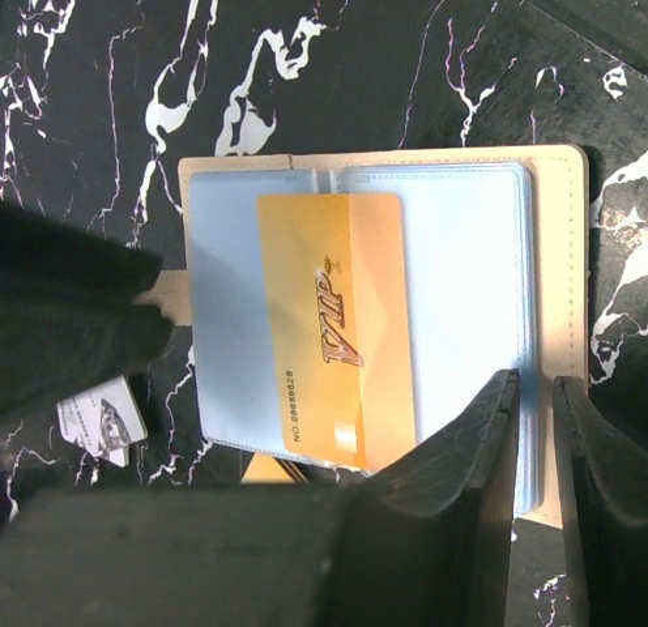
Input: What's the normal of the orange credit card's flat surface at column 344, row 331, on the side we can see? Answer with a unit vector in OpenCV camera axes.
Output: (-0.69, 0.19, -0.70)
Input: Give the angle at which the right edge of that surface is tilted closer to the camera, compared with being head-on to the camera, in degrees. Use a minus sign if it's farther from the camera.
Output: 43
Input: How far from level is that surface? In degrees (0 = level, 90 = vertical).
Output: 3 degrees
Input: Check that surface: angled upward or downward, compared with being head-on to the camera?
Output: down
